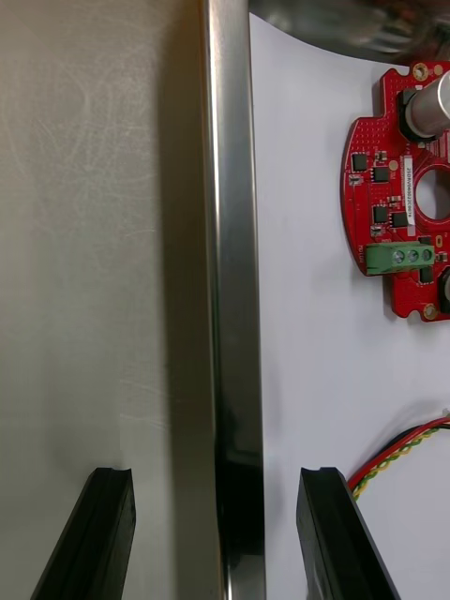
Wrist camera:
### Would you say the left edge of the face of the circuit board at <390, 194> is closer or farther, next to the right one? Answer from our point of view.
Closer.

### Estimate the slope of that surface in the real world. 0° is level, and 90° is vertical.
7°.

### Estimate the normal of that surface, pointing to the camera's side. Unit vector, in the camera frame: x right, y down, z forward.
x=0.23, y=0.05, z=-0.97

